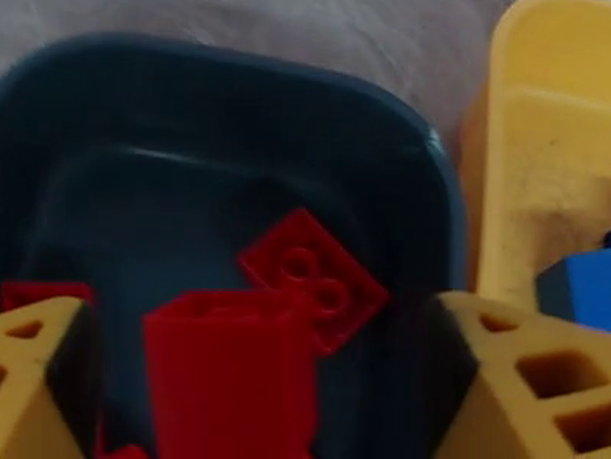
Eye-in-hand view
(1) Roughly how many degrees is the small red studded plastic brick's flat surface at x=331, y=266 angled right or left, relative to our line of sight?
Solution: right by 10°
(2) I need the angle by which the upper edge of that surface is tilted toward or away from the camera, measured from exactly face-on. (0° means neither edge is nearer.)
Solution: away by 9°
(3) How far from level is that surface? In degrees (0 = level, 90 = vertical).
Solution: 7°
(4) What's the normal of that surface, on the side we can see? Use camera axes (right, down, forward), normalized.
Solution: (0.13, -0.20, -0.97)
